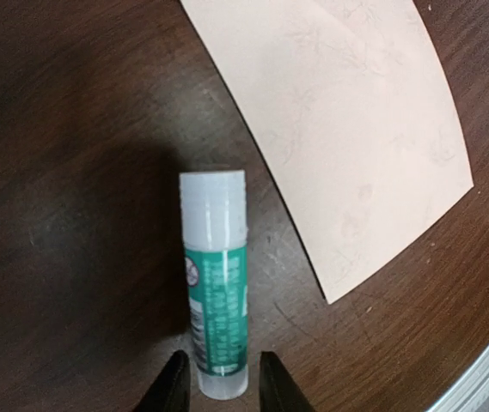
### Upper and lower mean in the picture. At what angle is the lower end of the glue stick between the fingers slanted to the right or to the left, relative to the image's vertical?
3 degrees right

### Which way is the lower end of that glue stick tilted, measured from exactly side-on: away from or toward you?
away

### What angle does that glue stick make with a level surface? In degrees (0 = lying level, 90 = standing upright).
0 degrees

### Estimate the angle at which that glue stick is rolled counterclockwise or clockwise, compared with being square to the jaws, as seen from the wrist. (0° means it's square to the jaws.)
3 degrees CCW

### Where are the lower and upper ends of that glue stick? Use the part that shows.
(224, 399) and (211, 172)

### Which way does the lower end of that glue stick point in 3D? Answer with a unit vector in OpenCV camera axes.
[0.03, 0.98, 0.18]

